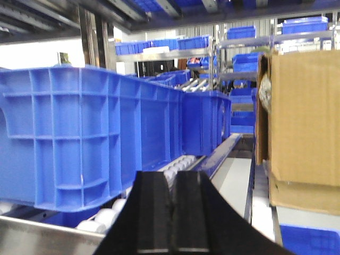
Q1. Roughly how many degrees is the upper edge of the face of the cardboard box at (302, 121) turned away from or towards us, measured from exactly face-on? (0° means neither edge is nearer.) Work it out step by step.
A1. Normal (right, down, forward): [-0.40, 0.06, -0.91]
Result: 2 degrees towards

